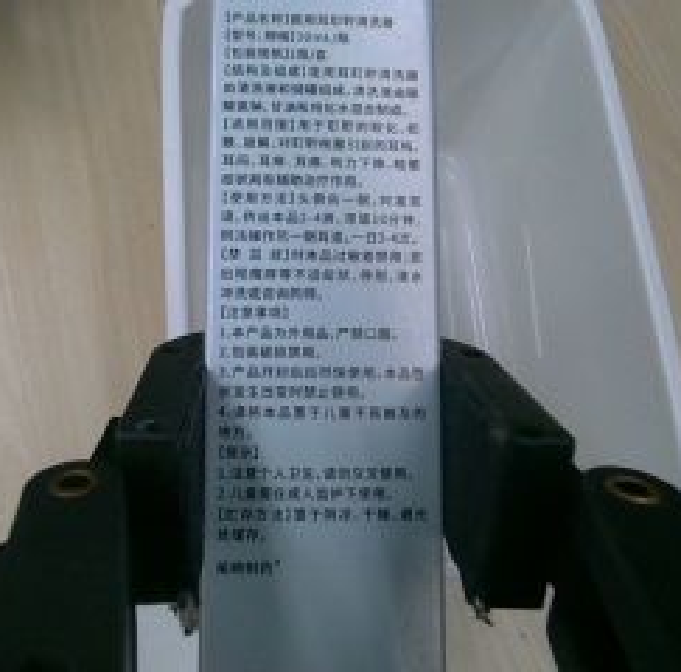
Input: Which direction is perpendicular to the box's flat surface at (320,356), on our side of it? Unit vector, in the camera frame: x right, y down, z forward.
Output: [0.17, -0.13, -0.98]
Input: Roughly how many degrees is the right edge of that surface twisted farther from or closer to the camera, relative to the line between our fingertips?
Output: Farther by 2 degrees.
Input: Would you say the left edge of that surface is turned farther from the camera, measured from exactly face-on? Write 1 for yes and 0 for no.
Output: 0
